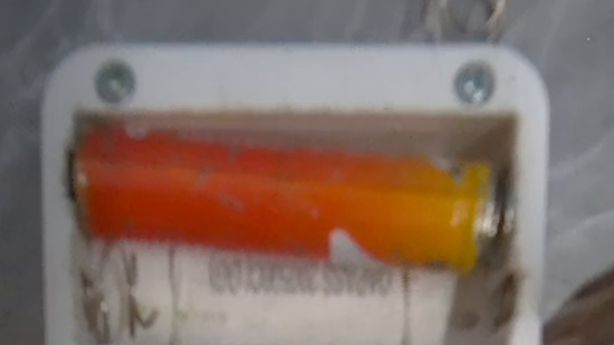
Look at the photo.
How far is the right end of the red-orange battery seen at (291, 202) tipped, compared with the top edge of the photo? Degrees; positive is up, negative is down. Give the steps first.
Ends: right (507, 226); left (69, 179)
Result: -6
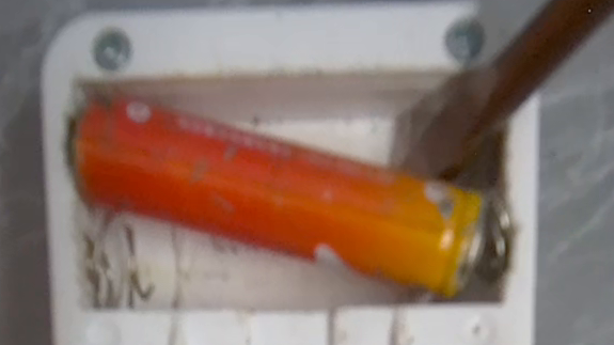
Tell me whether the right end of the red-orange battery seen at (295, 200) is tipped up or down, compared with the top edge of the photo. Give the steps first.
Ends: right (506, 261); left (70, 135)
Result: down
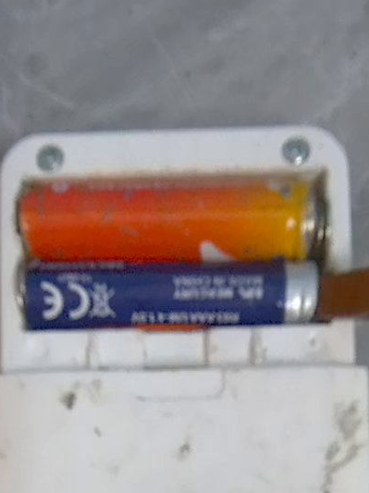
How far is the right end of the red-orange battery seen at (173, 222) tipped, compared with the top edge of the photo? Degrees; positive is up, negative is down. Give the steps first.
Ends: right (326, 220); left (18, 224)
Result: 1
